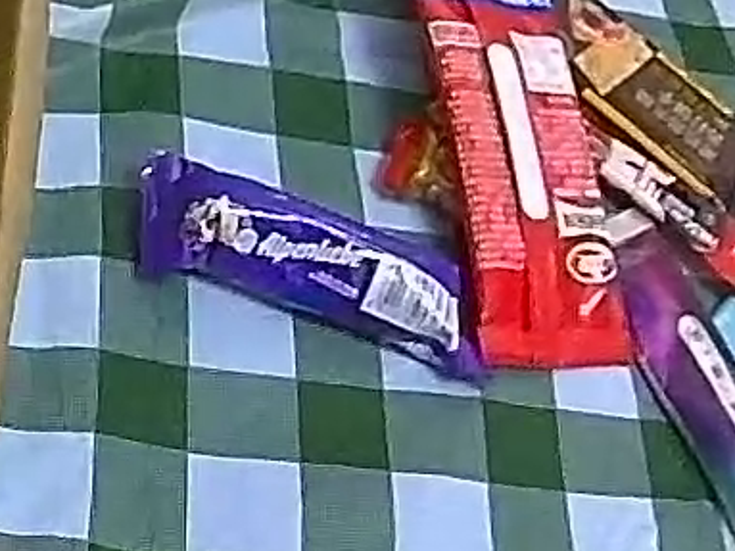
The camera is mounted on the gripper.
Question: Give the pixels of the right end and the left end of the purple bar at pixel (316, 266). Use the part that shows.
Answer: (497, 340) and (131, 196)

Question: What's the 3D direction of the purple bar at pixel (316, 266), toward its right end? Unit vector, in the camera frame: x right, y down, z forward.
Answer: (0.92, 0.34, 0.21)

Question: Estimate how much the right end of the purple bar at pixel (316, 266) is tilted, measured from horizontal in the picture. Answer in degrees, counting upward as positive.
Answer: -21

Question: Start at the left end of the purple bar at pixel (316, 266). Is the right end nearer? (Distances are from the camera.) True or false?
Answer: false

